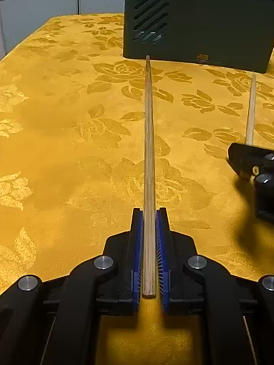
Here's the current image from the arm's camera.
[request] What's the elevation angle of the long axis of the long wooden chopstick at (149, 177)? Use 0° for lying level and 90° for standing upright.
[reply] 2 degrees
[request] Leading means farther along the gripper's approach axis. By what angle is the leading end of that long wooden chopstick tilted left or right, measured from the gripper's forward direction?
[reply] 1 degree right
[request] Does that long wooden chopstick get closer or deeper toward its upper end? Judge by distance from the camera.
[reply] Deeper
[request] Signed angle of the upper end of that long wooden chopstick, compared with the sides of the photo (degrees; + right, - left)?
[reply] 0
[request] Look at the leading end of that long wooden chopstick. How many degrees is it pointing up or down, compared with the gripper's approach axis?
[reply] 28 degrees up
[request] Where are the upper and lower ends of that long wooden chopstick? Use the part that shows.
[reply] (148, 56) and (150, 298)
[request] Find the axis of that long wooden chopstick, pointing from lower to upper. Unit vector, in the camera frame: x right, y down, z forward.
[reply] x=0.03, y=-0.76, z=0.65
